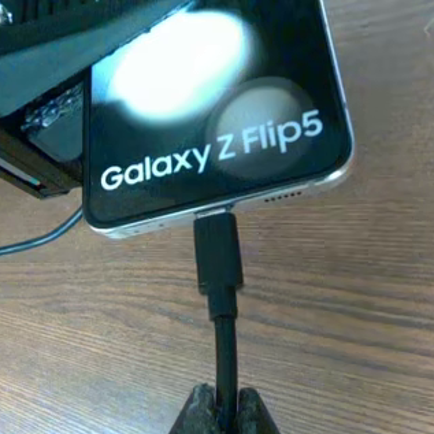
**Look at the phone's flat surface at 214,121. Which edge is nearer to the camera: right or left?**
the right edge

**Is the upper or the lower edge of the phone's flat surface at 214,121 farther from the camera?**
the upper edge

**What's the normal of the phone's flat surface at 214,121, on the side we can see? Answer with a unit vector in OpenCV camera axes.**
(-0.33, -0.28, -0.90)

